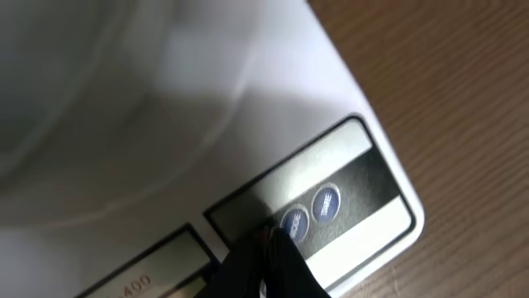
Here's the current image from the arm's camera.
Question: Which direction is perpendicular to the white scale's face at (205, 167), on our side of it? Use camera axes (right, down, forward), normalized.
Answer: (0.14, 0.09, -0.99)

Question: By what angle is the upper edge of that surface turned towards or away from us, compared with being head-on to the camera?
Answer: Towards us by 9°

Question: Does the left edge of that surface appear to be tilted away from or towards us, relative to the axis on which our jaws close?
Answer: Towards us

